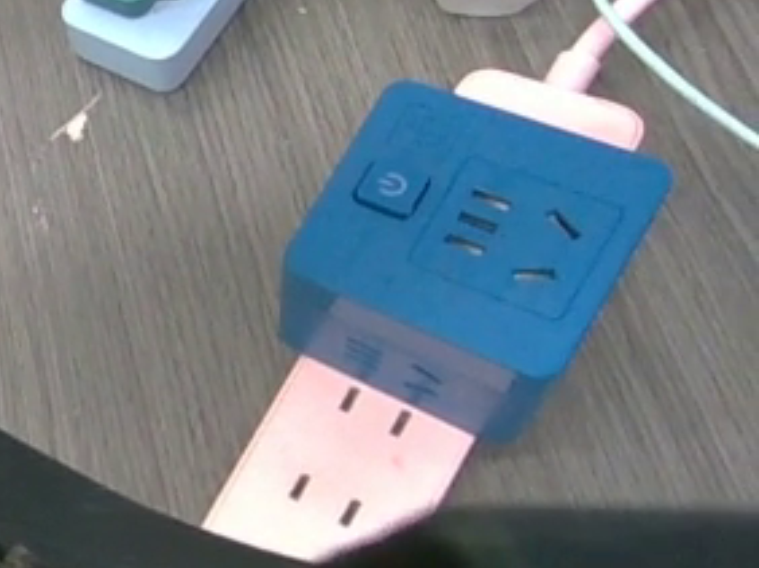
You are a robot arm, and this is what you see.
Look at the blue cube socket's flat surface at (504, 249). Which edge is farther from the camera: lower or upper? the upper edge
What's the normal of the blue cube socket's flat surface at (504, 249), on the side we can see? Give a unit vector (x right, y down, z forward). x=0.07, y=-0.36, z=-0.93
